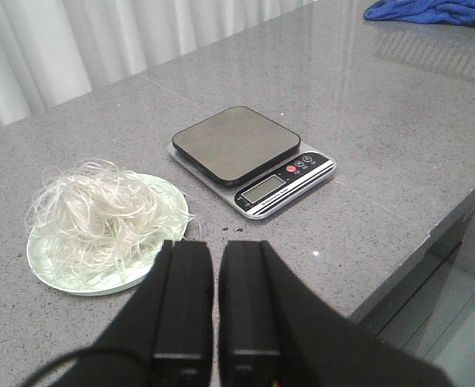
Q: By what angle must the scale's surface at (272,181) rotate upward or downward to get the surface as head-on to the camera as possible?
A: Turn it 46° down.
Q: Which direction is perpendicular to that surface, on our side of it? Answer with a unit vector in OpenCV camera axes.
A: x=0.01, y=-0.69, z=-0.72
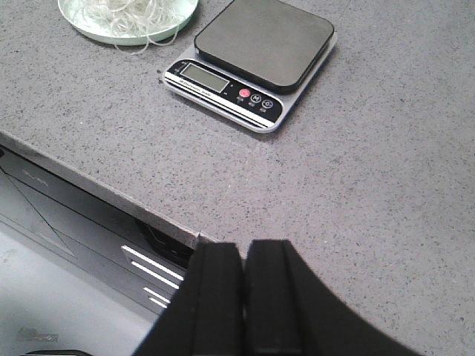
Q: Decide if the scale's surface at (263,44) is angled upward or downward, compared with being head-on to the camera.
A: Up.
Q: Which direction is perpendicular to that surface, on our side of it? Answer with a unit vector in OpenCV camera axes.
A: x=0.07, y=-0.51, z=-0.86
